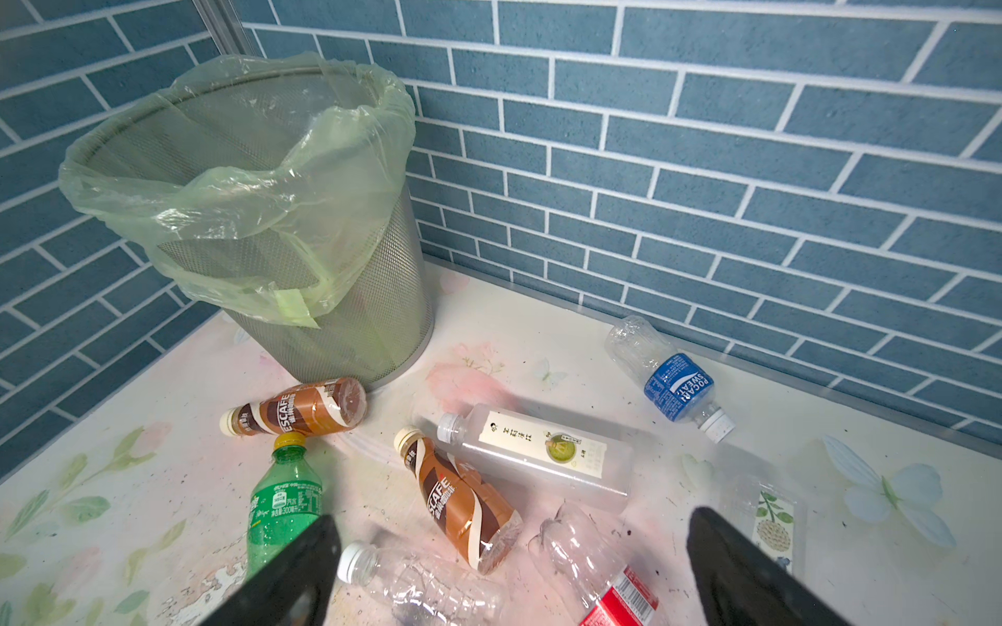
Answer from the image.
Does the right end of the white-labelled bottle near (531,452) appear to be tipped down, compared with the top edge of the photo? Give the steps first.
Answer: Ends: right (631,483); left (438,423)
Result: Yes
